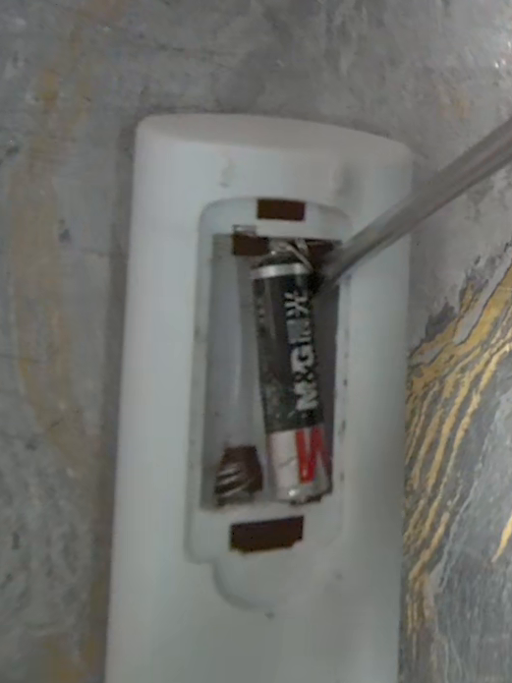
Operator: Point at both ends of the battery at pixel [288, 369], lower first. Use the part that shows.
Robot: [299, 504] and [278, 238]
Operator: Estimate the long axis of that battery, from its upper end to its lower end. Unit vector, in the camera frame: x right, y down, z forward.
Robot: (0.10, 0.99, 0.03)
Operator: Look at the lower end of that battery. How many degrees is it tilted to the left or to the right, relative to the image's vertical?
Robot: Right by 5 degrees
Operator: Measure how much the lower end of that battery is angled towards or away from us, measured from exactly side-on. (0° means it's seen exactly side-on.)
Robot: Away by 4 degrees
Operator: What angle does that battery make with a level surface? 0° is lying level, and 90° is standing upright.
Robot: 1 degree
